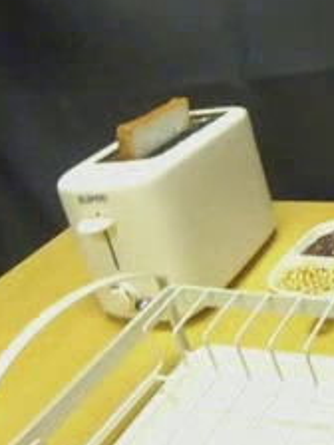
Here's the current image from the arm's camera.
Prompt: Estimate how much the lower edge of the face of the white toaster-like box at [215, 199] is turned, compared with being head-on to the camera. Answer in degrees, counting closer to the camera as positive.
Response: 6

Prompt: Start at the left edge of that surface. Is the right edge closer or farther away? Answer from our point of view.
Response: farther away

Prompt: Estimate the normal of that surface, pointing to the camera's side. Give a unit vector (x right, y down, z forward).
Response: (0.82, -0.04, -0.57)

